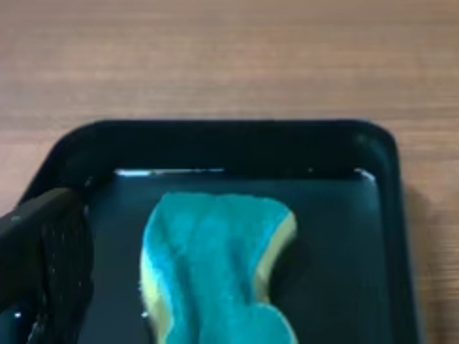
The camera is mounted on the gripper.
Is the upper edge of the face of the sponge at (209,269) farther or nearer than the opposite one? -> farther
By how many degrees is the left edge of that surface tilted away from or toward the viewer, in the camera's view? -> 10 degrees away
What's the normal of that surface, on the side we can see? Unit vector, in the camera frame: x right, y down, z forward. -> (-0.12, -0.69, -0.71)
